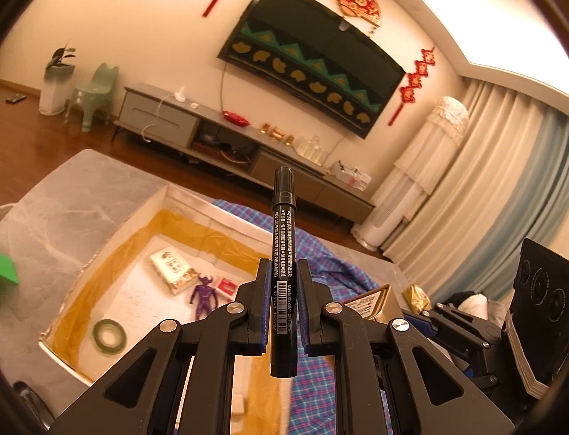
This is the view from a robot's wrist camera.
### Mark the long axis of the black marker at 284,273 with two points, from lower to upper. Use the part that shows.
283,377 and 284,166

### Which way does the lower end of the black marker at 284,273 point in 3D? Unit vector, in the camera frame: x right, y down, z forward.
(0.00, 0.86, -0.51)

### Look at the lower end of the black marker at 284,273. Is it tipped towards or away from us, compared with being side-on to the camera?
Towards.

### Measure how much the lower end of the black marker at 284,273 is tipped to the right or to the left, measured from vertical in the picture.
0 degrees.

